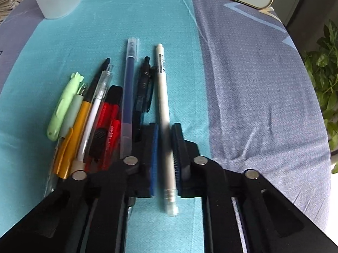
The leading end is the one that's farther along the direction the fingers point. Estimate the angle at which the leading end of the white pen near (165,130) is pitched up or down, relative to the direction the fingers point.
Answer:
up by 43°
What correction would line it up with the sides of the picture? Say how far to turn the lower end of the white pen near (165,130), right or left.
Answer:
turn it left by 4°
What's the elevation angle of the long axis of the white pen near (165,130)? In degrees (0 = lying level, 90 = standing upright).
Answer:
0°
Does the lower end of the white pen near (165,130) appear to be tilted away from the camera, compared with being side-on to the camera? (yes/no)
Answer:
no
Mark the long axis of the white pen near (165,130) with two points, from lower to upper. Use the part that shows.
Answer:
(172,215) and (159,43)
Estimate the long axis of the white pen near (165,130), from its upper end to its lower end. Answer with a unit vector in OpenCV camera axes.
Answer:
[0.08, 0.95, -0.31]
